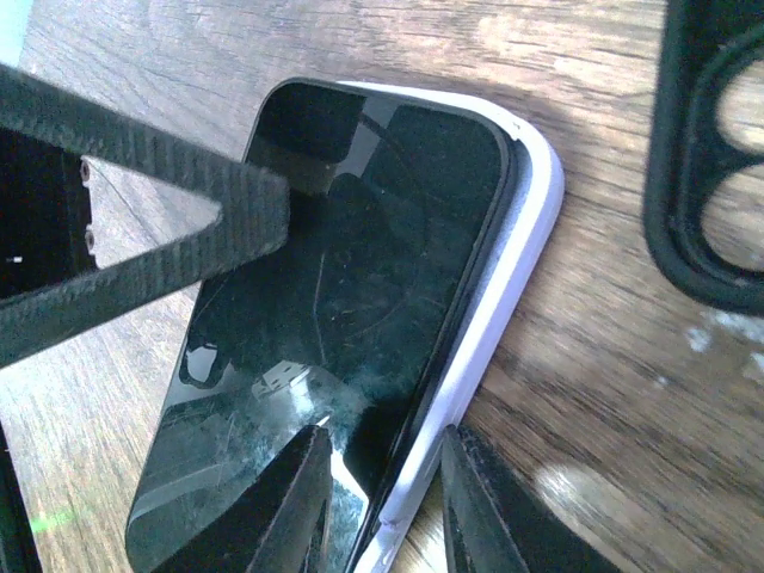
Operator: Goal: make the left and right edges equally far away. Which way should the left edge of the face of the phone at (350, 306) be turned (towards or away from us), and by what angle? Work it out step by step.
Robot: Normal (right, down, forward): (-0.59, -0.08, -0.80)
Result: Turn it 40° towards us
